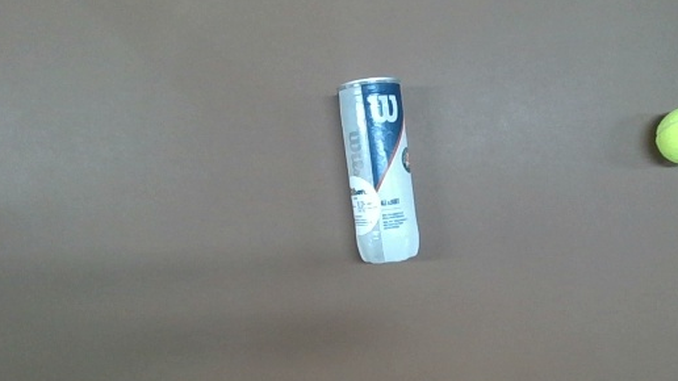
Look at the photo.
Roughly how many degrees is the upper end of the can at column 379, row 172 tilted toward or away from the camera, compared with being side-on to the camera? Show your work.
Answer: Ends: upper column 368, row 78; lower column 389, row 261
Axis, lower to upper (right, down, forward): [-0.12, -0.99, -0.05]
Result: 1 degree toward the camera
